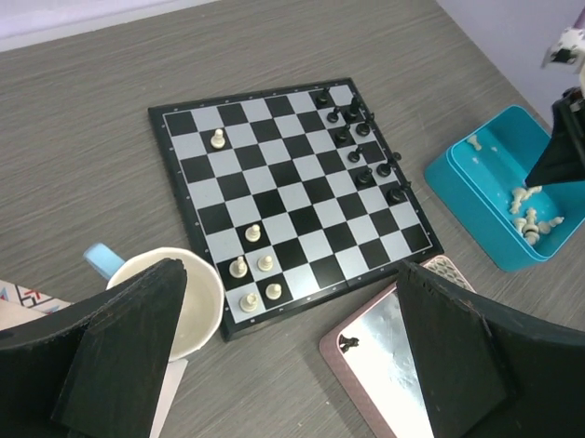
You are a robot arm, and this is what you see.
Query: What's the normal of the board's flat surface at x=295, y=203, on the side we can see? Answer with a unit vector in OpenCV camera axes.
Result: [0.24, -0.39, -0.89]
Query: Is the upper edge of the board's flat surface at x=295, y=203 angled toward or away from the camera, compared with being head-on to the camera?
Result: away
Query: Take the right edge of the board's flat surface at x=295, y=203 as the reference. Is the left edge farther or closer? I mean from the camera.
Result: closer
